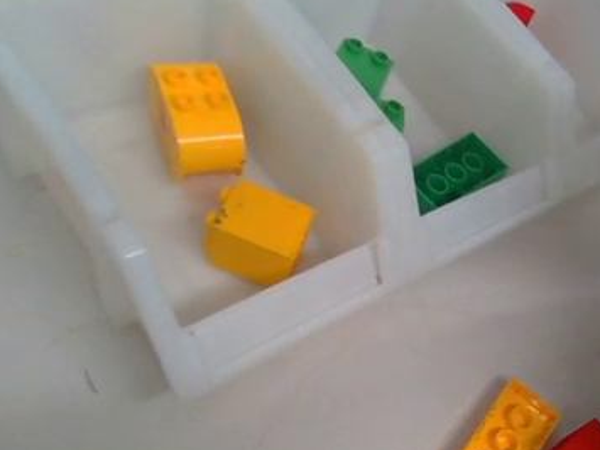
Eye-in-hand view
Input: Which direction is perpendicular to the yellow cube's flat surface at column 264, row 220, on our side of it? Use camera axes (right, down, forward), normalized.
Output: [0.17, -0.55, -0.82]
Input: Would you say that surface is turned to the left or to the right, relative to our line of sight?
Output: right
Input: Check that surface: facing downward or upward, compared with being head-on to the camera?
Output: up
